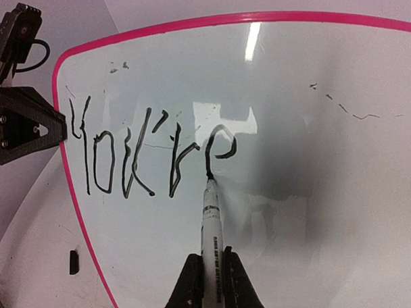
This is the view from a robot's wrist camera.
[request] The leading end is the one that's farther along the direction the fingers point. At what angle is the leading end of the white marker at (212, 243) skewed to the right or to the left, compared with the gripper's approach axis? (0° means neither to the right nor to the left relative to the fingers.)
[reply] 1 degree left
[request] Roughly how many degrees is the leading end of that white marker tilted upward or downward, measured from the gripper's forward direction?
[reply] 3 degrees down
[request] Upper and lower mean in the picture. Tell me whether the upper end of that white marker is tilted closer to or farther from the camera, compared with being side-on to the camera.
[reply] farther
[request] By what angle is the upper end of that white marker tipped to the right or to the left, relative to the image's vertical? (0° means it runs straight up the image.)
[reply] 2 degrees left
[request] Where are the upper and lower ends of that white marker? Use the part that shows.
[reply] (210, 178) and (214, 307)
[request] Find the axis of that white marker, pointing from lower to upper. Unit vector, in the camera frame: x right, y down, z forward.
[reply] (0.00, -0.42, 0.91)
